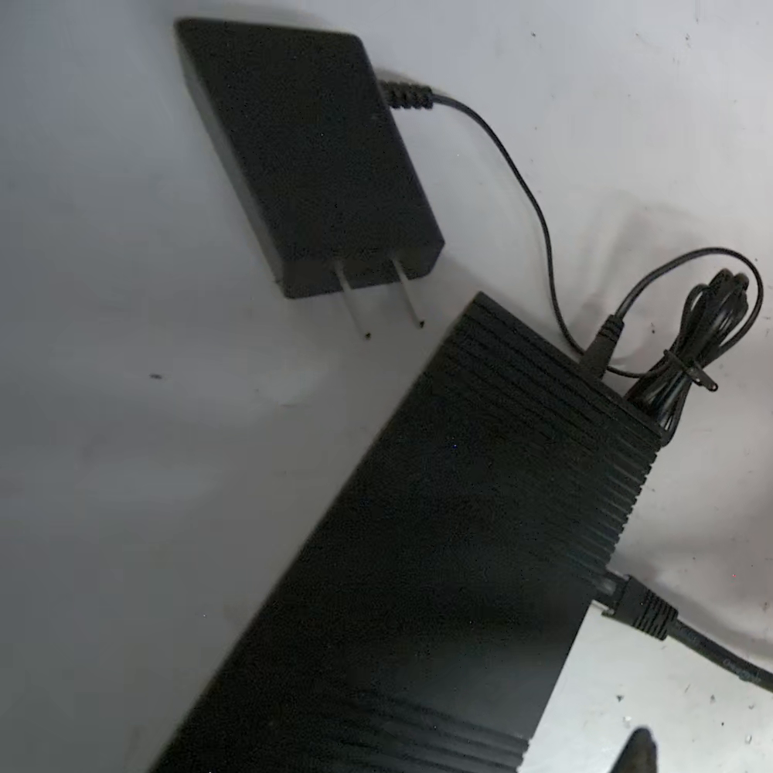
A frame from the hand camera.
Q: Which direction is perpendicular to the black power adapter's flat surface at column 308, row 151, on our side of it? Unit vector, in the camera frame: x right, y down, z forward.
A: [0.08, -0.22, -0.97]
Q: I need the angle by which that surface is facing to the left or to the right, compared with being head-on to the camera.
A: To the right by 3°
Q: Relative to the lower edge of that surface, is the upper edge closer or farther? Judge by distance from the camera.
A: Farther
